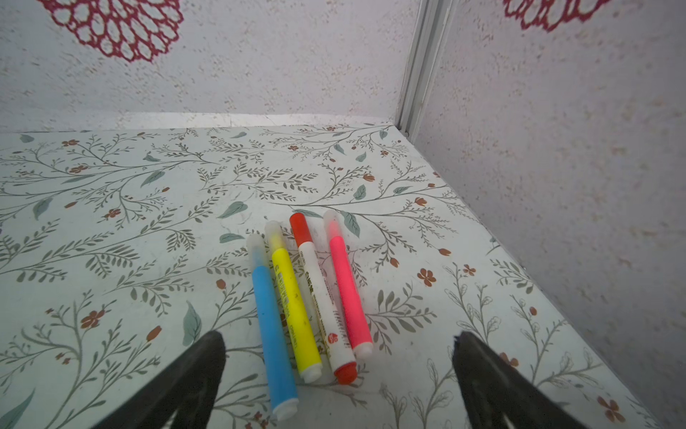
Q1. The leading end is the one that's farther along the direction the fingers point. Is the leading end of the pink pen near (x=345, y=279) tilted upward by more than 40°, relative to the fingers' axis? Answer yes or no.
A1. No.

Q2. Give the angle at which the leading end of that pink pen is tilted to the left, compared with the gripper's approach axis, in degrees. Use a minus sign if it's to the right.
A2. 12

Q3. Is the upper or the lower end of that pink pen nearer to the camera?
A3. The lower end.

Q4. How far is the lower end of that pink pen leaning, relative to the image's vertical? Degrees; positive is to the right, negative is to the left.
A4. 14

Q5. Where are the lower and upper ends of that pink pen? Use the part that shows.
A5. (x=365, y=357) and (x=328, y=211)

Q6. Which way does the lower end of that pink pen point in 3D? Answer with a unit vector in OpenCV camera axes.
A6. (0.22, 0.67, -0.71)

